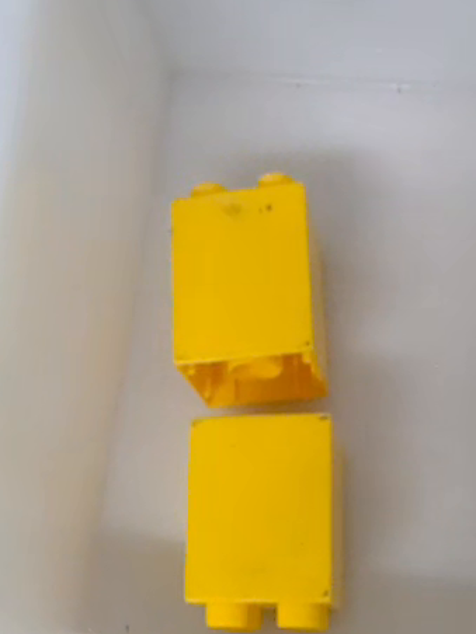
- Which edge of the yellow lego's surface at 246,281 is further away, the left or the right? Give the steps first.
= Normal (right, down, forward): x=-0.20, y=-0.37, z=-0.91
Result: The left edge
